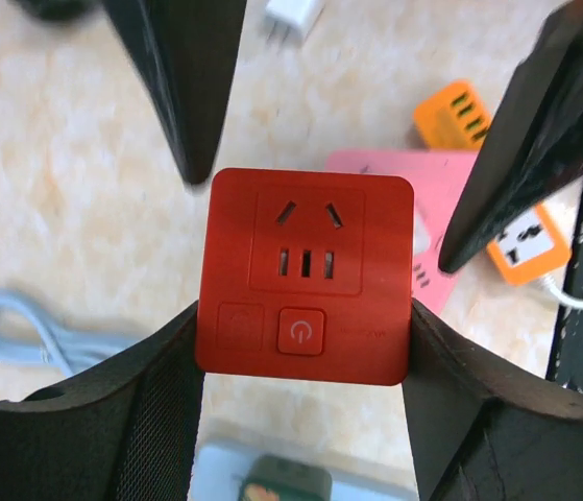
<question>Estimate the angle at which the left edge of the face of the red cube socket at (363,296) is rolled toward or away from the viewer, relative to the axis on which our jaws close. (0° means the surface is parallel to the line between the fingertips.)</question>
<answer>away by 1°</answer>
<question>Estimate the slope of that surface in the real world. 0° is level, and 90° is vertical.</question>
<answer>5°</answer>
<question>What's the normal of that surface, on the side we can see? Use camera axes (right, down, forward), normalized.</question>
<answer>[-0.05, -0.19, -0.98]</answer>
